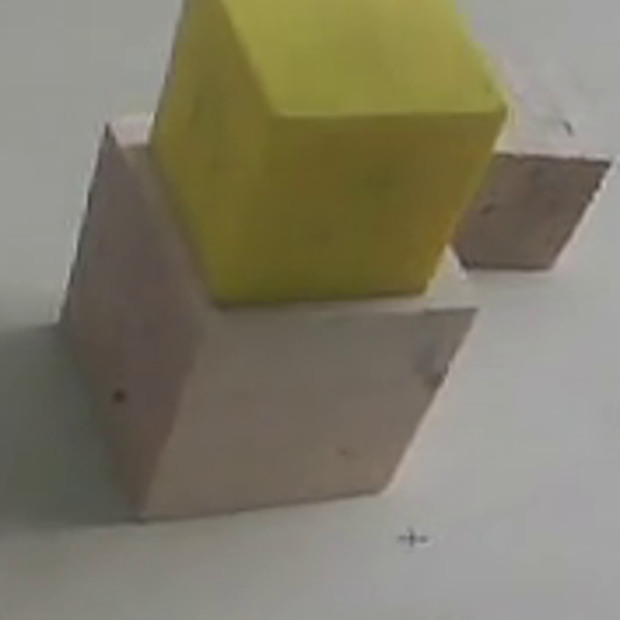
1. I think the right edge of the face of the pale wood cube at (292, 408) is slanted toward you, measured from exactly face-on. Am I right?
Nope
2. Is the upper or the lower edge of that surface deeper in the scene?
Lower
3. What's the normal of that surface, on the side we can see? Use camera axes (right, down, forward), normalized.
(0.35, 0.72, -0.59)
